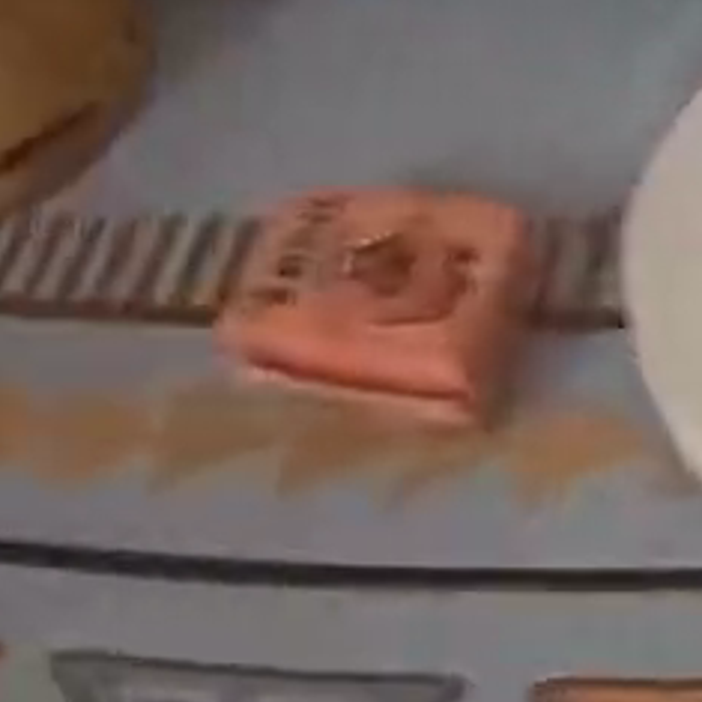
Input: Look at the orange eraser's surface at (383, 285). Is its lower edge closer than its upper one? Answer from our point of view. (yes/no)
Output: Yes.
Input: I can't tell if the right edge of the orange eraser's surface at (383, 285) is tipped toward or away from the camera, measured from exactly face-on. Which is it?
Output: Toward.
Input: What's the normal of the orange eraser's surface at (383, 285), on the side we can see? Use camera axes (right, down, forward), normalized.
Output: x=-0.29, y=-0.67, z=-0.68
